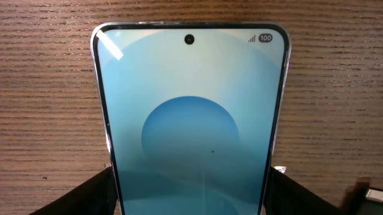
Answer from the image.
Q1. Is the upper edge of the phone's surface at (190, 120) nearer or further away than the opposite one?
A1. Nearer.

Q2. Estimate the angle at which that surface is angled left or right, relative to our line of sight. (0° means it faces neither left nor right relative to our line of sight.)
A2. 1° right.

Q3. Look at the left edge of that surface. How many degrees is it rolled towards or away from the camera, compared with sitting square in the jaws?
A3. 1° towards.

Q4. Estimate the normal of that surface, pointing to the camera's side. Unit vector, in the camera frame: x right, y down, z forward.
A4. [0.02, 0.33, -0.94]

